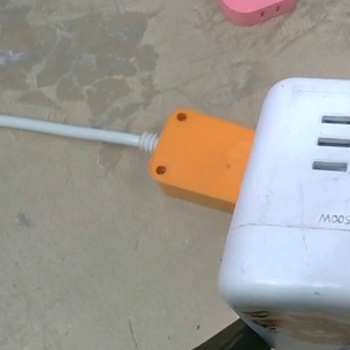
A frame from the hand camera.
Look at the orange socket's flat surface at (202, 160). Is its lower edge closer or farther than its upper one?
Closer
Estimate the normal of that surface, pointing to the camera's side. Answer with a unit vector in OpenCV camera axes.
x=-0.13, y=-0.31, z=-0.94
